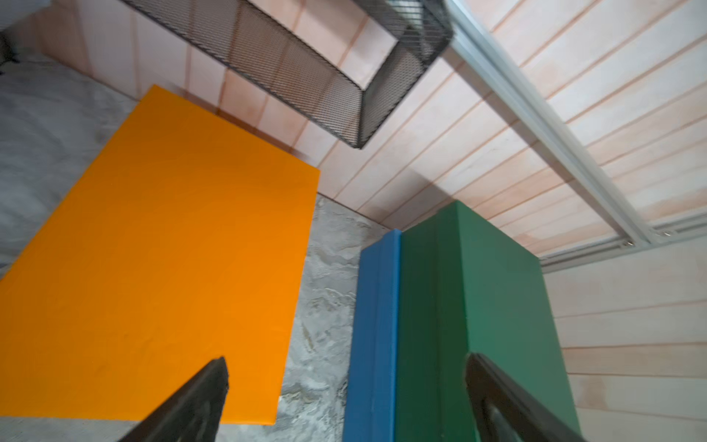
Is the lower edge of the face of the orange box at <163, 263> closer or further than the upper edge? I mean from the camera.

closer

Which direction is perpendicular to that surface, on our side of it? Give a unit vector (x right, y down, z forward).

[0.54, -0.41, -0.73]

